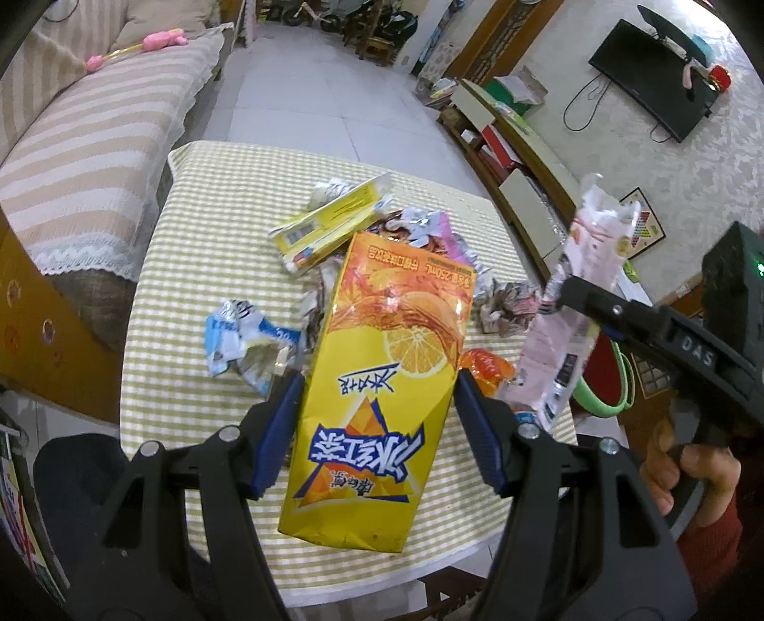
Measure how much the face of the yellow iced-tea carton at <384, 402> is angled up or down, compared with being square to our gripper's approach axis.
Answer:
30 deg up
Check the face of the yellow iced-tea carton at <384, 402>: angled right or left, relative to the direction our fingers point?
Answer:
right
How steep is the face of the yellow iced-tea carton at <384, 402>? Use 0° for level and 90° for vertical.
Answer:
21 deg
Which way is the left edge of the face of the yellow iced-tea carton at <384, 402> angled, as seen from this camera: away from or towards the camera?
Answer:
towards
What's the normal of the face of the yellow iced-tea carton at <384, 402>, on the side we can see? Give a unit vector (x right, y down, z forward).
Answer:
[0.14, -0.22, -0.96]
